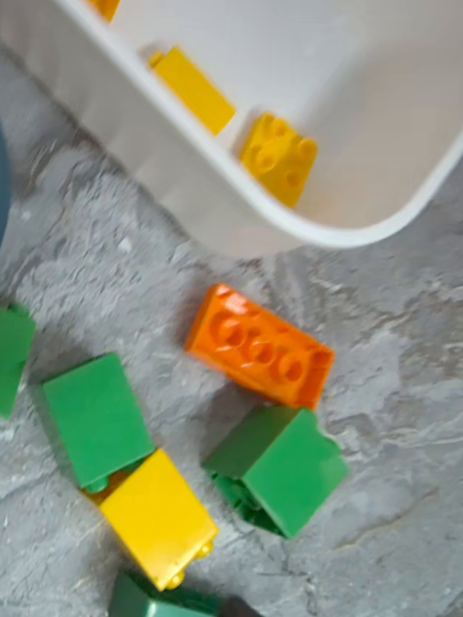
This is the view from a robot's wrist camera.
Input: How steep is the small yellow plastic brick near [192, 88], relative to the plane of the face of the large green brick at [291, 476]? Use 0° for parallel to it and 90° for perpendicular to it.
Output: 2°
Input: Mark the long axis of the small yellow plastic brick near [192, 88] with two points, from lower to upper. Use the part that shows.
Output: [226, 125] and [158, 50]
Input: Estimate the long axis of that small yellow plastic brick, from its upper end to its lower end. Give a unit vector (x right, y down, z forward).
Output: x=0.66, y=0.68, z=0.32
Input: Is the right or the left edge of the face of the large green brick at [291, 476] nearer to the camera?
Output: left
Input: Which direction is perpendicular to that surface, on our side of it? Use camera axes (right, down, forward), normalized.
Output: x=0.51, y=-0.15, z=-0.84
